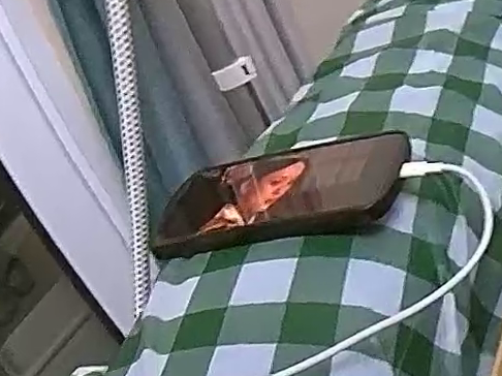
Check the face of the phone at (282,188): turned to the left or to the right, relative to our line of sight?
left
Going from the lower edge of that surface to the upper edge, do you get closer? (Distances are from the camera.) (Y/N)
N
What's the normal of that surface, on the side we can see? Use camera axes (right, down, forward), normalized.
x=-0.39, y=-0.80, z=-0.46
